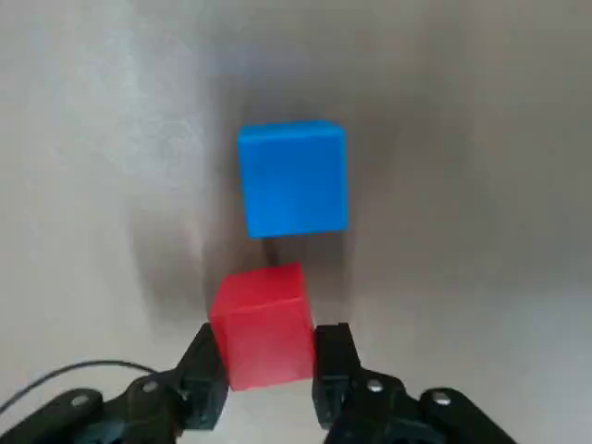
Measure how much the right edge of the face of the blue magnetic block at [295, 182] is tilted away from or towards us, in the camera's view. away by 5 degrees
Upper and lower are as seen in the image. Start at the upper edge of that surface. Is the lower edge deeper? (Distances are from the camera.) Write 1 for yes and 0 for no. 1
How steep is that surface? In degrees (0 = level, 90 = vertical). 0 degrees
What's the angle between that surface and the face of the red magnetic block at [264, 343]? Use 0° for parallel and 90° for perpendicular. 9 degrees
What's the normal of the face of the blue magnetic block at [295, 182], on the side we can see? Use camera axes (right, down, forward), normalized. (0.09, 0.34, -0.94)
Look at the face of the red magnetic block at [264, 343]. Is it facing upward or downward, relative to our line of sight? down
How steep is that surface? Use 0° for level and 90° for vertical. 9 degrees
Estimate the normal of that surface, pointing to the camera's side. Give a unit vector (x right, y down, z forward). (0.05, 0.20, -0.98)
